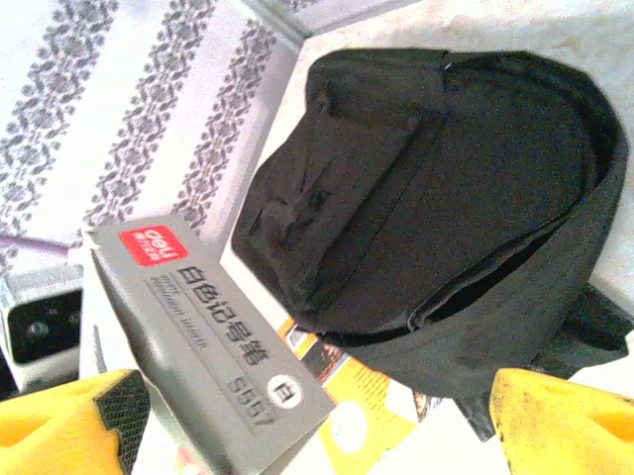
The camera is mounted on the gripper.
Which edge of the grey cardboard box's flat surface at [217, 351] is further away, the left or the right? right
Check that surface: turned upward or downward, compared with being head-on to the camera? up
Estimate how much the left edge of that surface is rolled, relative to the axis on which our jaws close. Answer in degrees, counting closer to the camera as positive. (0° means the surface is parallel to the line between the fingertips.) 19
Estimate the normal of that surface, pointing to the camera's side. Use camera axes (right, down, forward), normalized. (0.32, -0.72, -0.62)
